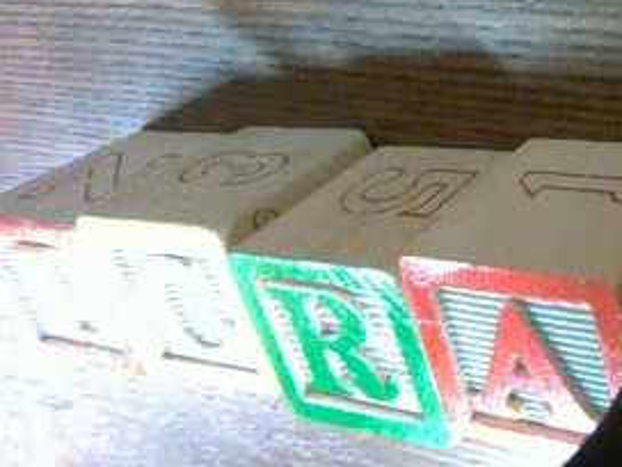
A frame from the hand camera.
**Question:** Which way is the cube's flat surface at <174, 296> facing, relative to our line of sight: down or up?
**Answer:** Down.

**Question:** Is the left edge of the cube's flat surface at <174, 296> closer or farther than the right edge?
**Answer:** Farther.

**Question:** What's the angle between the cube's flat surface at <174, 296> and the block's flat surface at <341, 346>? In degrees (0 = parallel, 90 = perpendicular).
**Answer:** 1°.

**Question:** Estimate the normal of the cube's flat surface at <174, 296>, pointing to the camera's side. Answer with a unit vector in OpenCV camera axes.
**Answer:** (-0.67, 0.50, -0.55)

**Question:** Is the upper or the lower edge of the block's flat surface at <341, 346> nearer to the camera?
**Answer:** Upper.

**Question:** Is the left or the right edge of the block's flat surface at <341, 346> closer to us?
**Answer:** Right.

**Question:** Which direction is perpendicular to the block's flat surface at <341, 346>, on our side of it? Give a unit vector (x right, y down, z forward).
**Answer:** (-0.65, 0.52, -0.54)

